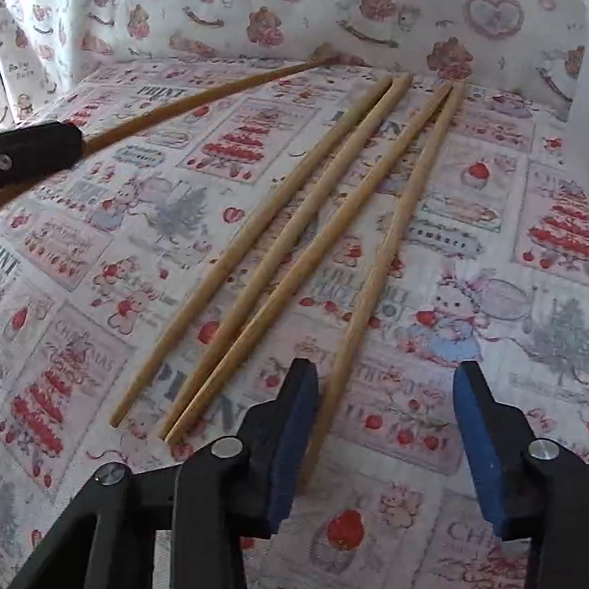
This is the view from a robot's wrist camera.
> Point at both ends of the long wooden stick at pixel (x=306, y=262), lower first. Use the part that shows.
(x=173, y=446) and (x=452, y=86)
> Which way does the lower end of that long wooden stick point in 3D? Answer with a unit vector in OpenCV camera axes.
x=-0.56, y=0.74, z=-0.37
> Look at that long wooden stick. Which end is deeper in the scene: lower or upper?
Upper.
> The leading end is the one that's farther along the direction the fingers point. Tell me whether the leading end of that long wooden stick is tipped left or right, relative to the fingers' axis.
Right.
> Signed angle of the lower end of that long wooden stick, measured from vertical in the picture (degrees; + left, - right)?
38
